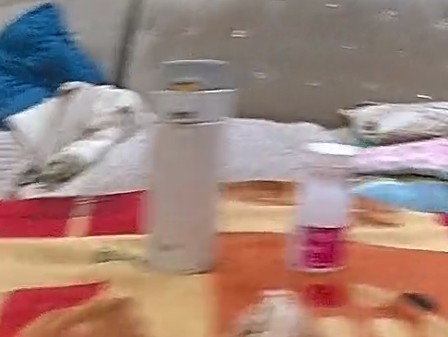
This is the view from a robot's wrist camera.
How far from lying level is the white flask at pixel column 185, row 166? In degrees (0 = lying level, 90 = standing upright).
88°
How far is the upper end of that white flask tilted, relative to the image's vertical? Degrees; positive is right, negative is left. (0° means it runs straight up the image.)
5
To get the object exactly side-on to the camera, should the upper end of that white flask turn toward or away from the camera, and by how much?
turn it 18° away from the camera
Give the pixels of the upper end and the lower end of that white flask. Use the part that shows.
column 199, row 60 and column 179, row 274
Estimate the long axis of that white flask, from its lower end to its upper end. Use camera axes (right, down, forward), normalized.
(0.07, -0.95, -0.30)
